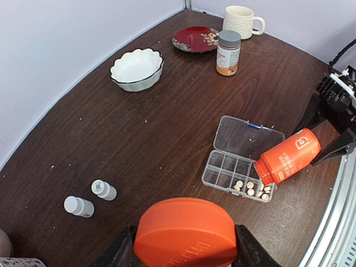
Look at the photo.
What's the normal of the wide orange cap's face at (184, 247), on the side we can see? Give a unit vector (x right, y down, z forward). [-0.08, 0.31, -0.95]
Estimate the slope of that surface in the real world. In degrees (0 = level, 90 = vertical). 48 degrees
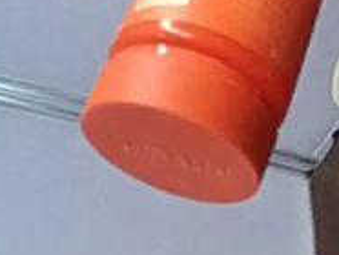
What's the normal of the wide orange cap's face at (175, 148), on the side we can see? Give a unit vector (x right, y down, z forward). [-0.35, 0.78, -0.51]
